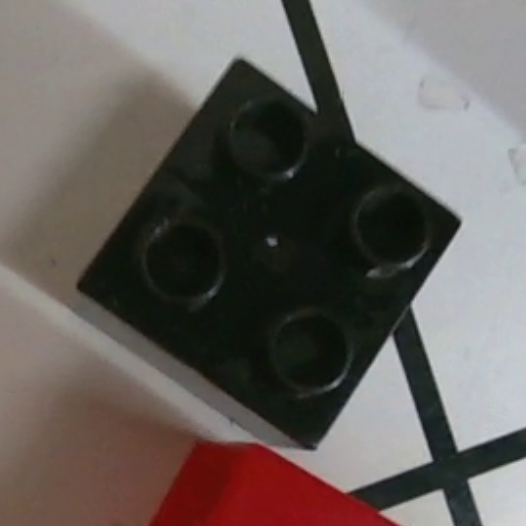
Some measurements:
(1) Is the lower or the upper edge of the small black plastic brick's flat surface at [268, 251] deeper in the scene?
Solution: the upper edge
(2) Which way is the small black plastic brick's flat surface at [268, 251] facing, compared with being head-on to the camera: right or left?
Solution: right
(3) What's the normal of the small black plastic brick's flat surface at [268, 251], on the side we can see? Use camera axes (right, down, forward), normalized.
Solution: (0.22, -0.15, -0.96)
